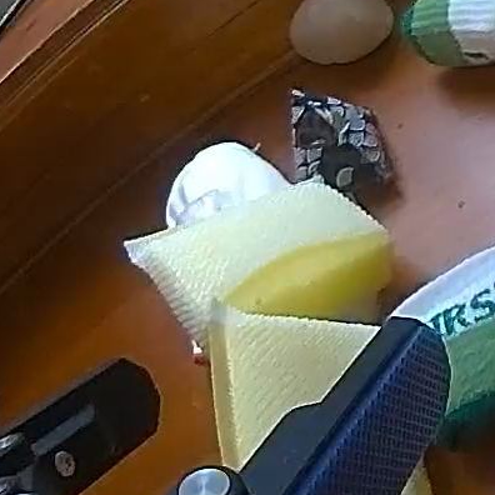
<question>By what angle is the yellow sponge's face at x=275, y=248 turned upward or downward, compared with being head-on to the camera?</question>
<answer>50 degrees upward</answer>
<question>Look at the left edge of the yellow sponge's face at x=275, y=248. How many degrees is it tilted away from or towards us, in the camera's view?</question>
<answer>3 degrees towards us</answer>
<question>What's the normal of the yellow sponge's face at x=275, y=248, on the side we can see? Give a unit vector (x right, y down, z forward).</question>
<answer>x=0.01, y=-0.76, z=-0.65</answer>
